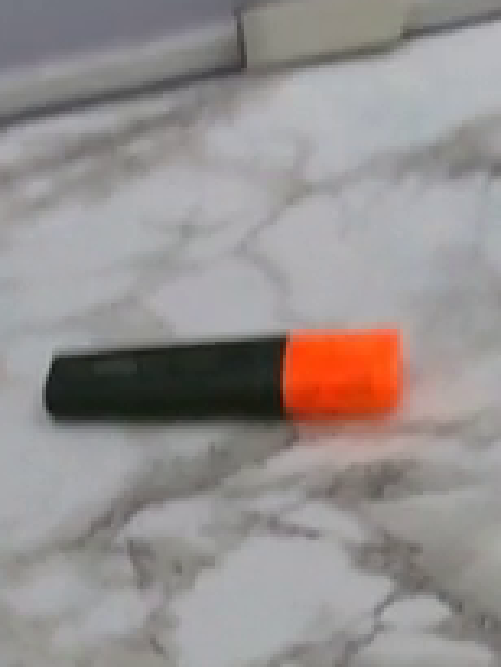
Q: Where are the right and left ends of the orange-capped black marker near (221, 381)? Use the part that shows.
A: (400, 372) and (43, 390)
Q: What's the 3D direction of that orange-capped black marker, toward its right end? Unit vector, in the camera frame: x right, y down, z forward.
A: (0.98, -0.06, -0.20)
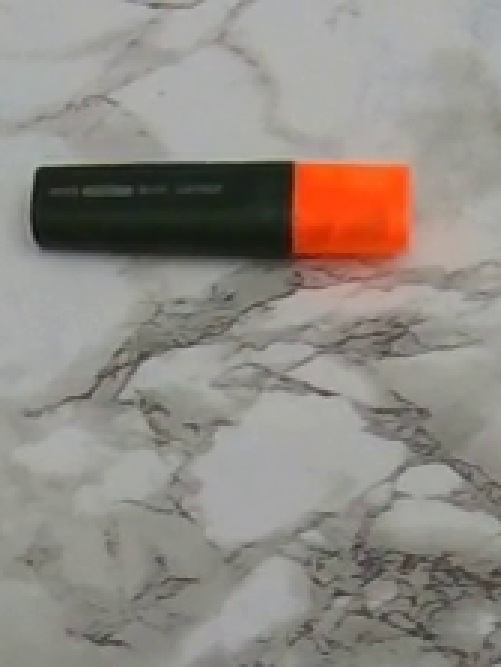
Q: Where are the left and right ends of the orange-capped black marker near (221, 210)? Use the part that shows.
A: (29, 202) and (411, 219)
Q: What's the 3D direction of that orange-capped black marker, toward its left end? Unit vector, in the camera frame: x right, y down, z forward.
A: (-1.00, -0.05, 0.07)
